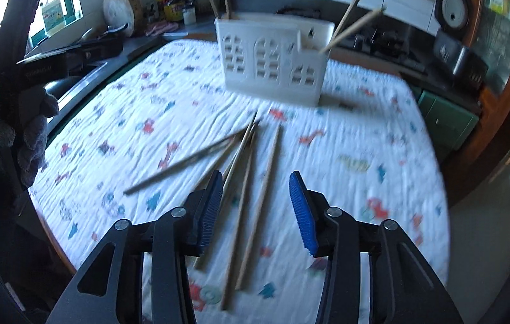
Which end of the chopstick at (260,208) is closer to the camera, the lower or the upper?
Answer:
Lower
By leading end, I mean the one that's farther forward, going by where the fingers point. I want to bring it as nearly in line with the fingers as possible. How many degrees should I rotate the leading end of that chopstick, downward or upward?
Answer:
Turn it down by 32°
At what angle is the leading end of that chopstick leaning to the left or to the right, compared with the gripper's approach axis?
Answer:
Right by 16°
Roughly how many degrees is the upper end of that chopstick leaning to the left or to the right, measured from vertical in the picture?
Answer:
Right by 14°
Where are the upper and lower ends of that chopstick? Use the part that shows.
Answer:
(279,124) and (237,290)
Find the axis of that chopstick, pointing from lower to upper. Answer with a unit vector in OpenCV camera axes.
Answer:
(0.23, -0.81, 0.53)
